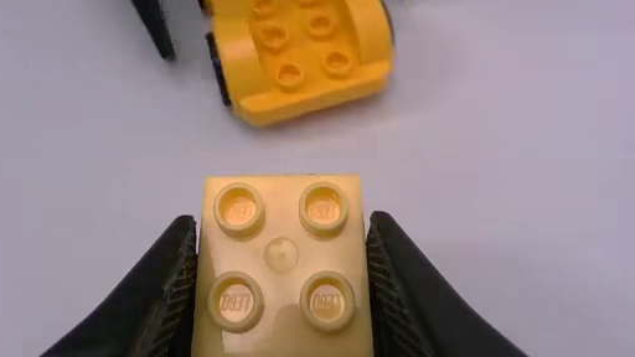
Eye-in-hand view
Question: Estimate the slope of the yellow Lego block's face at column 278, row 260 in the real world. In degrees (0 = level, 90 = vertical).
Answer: 5 deg

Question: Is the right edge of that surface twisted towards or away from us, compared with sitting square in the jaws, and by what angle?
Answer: 0 deg

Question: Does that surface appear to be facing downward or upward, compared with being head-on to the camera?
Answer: upward

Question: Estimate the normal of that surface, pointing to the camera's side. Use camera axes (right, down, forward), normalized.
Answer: (0.06, -0.33, -0.94)

